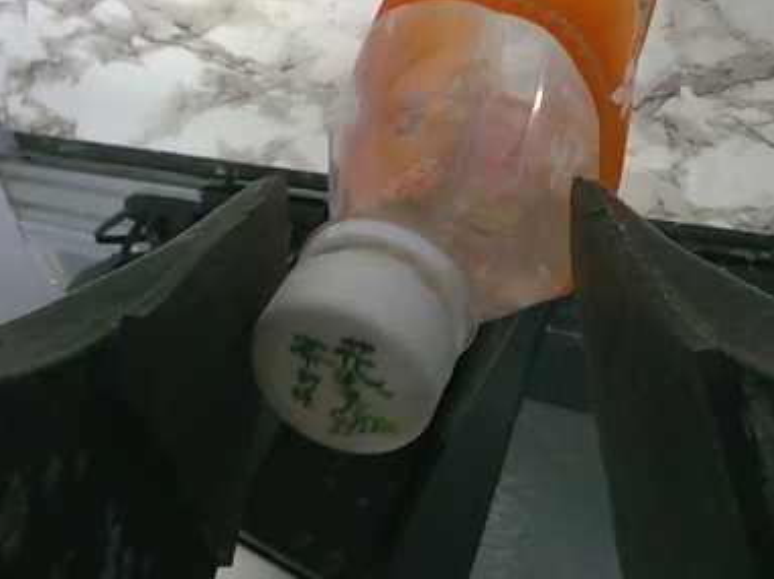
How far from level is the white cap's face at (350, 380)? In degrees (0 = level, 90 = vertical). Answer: 16°
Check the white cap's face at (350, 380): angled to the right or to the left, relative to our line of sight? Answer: left
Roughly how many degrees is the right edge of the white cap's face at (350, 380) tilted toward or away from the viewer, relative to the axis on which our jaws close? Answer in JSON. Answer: {"direction": "toward", "degrees": 14}
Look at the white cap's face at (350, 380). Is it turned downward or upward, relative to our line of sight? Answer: down
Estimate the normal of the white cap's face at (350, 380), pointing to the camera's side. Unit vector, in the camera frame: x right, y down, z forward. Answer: [-0.31, 0.59, -0.75]
